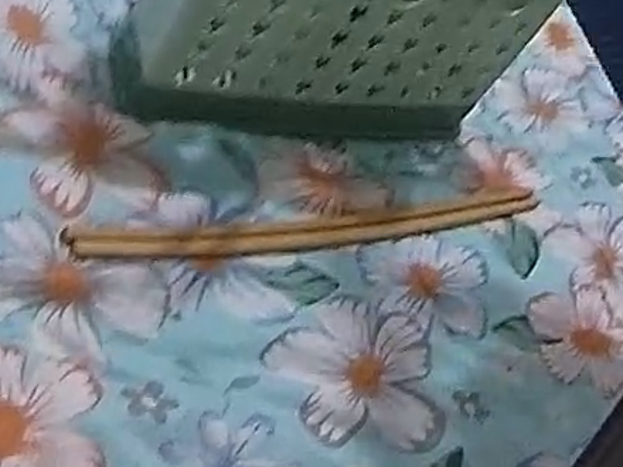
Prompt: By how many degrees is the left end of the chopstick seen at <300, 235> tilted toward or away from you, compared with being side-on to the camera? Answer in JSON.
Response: {"direction": "toward", "degrees": 36}

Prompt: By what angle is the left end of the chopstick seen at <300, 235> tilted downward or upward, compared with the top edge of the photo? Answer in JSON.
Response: {"direction": "down", "degrees": 6}

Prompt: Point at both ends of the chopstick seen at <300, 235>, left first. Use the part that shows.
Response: <61, 245> and <535, 196>

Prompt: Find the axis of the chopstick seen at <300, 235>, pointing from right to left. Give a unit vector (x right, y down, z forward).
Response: (-0.82, 0.08, -0.57)

